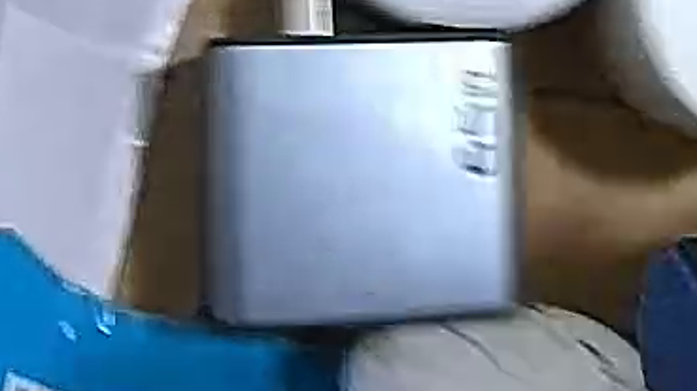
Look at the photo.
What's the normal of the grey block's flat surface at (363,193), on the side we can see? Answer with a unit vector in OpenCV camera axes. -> (0.15, 0.04, -0.99)
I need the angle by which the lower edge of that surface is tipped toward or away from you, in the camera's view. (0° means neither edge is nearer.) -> away from me by 2 deg
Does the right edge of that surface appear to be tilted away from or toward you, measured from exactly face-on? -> away from me
